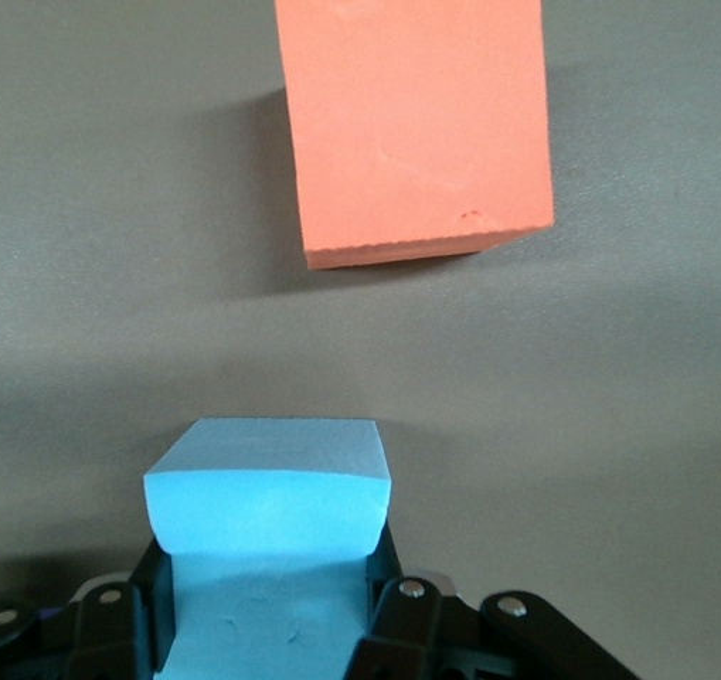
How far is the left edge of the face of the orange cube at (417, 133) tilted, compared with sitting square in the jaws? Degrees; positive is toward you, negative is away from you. -2
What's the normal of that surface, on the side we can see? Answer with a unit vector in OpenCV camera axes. (0.07, 0.08, -0.99)
